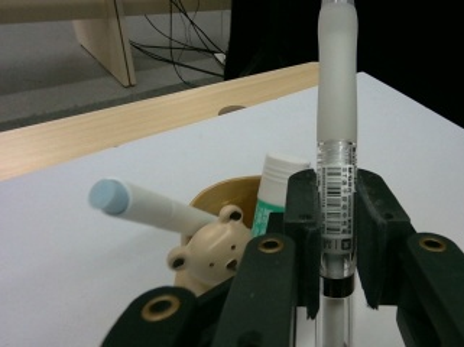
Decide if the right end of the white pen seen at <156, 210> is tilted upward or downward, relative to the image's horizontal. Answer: Down
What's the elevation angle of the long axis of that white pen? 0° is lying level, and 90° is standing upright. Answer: 46 degrees
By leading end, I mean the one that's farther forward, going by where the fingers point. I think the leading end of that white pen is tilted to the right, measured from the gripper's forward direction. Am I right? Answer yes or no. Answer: Yes
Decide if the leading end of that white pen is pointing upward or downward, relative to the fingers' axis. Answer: Down
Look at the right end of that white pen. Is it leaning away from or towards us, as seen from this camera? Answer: Away
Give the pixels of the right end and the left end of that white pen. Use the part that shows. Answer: <213, 226> and <90, 191>
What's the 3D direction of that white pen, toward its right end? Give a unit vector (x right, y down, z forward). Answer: x=0.61, y=0.33, z=0.72
